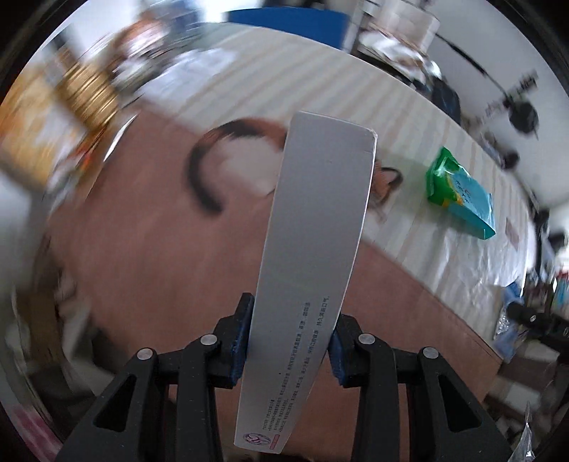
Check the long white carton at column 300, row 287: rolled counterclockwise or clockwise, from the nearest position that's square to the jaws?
Clockwise

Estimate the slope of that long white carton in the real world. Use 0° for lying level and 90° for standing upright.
22°

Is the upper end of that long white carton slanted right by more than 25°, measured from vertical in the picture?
No

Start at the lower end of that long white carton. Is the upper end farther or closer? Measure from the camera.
Closer

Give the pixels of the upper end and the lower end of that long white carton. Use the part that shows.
column 333, row 117 and column 255, row 451

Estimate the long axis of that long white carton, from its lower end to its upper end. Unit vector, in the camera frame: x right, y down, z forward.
x=0.19, y=-0.98, z=-0.11

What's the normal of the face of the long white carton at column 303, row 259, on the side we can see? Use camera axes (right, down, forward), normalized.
x=-0.06, y=0.09, z=-0.99

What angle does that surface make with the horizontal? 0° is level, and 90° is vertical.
21°

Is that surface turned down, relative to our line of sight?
Yes

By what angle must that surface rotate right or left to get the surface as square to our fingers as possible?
Turn it right by 4°

